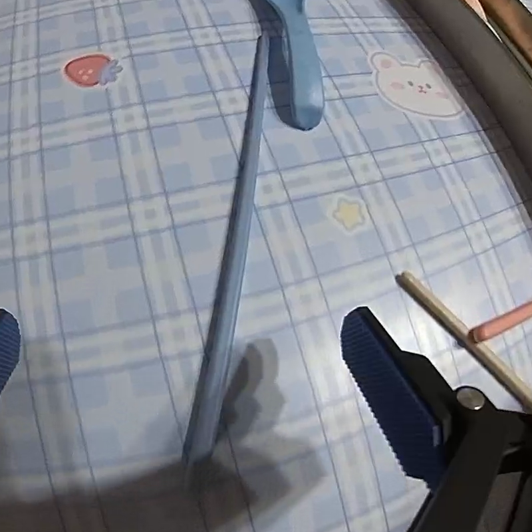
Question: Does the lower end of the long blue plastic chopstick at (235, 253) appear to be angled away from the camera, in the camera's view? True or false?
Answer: false

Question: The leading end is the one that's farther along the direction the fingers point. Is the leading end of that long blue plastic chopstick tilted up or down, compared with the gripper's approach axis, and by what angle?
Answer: up by 49 deg

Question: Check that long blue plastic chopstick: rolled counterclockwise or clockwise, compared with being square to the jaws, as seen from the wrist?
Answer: clockwise

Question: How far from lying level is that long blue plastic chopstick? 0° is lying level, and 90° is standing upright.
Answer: 1 deg

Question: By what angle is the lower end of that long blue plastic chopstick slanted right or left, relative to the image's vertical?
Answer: left by 9 deg

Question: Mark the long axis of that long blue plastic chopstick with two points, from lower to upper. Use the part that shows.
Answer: (194, 468) and (264, 35)

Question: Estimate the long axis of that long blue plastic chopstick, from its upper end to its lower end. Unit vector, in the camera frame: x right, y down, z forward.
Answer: x=-0.12, y=0.94, z=-0.31

